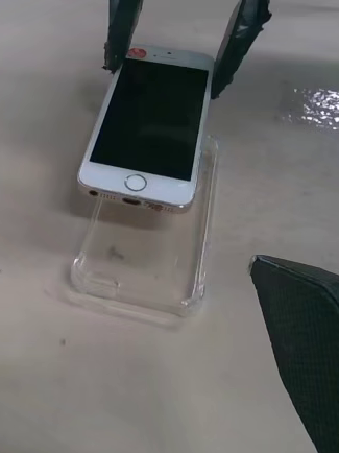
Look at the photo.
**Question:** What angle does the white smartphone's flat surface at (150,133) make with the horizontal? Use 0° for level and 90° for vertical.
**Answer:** 4 deg.

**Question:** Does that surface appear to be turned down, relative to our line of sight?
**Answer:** No.

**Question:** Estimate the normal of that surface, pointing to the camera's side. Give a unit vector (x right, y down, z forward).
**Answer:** [0.17, -0.59, -0.79]

